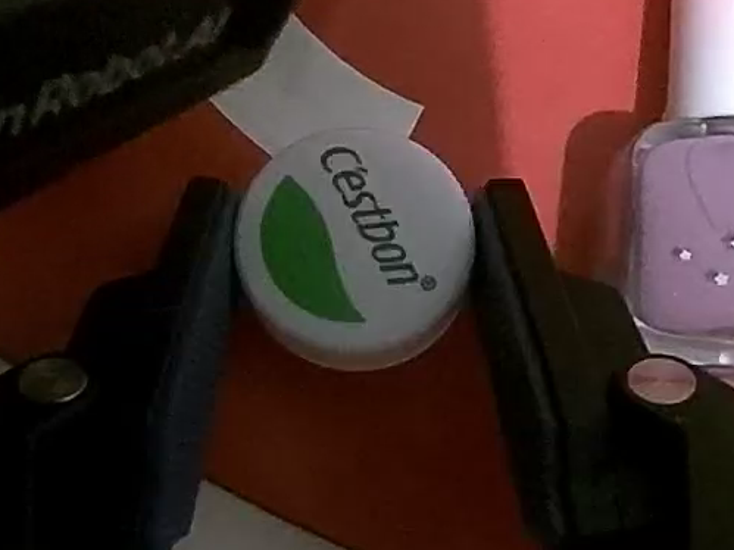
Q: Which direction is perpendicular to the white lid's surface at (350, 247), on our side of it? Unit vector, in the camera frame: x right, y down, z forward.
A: [0.02, -0.25, -0.97]
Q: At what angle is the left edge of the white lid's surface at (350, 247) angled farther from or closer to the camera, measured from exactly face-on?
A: 0°
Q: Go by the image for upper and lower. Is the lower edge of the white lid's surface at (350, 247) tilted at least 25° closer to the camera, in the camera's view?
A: no
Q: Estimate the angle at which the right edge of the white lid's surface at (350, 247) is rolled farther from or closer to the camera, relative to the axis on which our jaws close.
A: 0°
